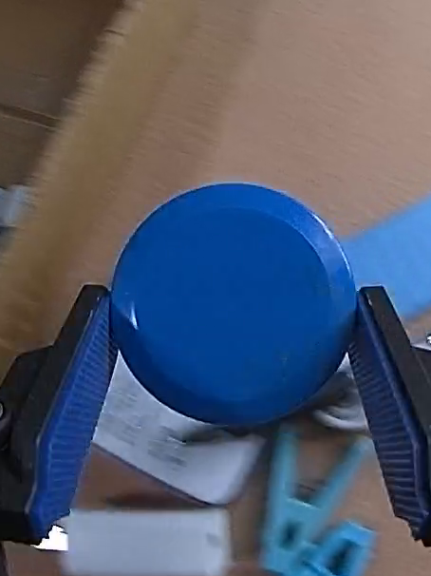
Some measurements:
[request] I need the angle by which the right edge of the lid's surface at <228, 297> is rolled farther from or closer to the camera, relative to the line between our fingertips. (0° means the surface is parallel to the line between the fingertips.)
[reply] Closer to the camera by 2°
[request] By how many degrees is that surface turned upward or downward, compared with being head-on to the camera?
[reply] Upward by 8°
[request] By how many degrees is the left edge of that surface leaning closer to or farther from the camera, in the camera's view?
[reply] Farther from the camera by 2°
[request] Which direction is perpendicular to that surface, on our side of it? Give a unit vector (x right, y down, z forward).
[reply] (-0.05, -0.15, -0.99)
